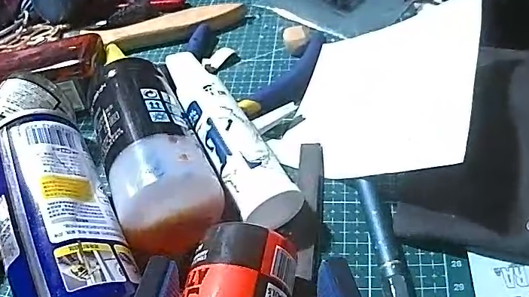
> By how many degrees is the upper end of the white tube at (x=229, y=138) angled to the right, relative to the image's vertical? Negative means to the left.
-31
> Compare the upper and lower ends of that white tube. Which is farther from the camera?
the upper end
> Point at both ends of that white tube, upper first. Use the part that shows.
(x=177, y=51) and (x=282, y=225)
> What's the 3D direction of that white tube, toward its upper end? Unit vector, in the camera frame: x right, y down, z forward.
[-0.45, -0.68, 0.58]
